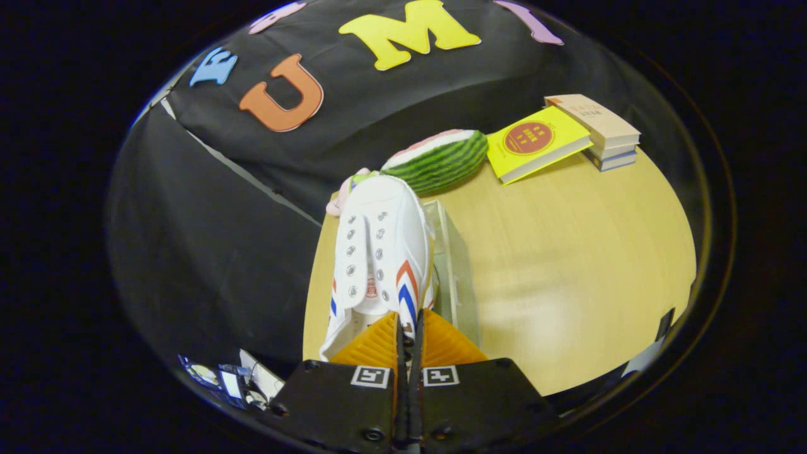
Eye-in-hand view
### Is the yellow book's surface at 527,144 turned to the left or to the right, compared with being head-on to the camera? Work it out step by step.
Normal (right, down, forward): [-0.74, -0.35, -0.58]
Result: left

